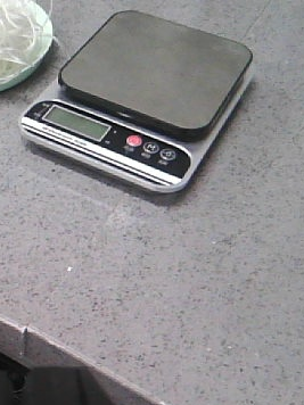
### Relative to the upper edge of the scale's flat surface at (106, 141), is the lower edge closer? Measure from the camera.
Yes.

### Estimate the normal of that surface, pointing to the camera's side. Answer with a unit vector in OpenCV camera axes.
x=0.15, y=-0.61, z=-0.78

